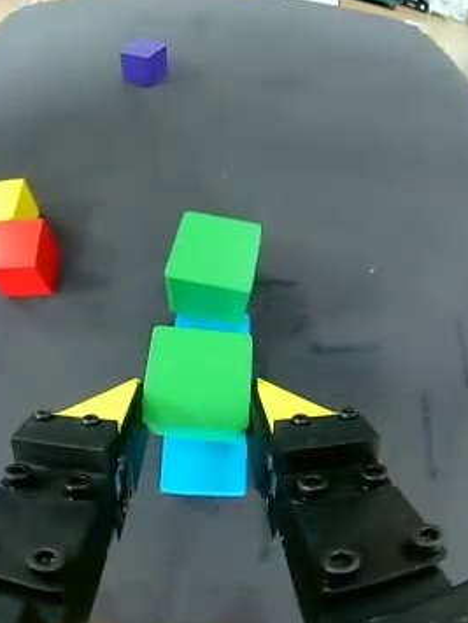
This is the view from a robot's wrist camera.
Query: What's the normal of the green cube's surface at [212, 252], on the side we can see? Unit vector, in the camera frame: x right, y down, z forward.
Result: [0.08, -0.40, -0.91]
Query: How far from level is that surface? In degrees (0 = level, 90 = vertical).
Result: 1 degree
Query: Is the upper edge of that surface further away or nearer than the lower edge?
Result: Further away
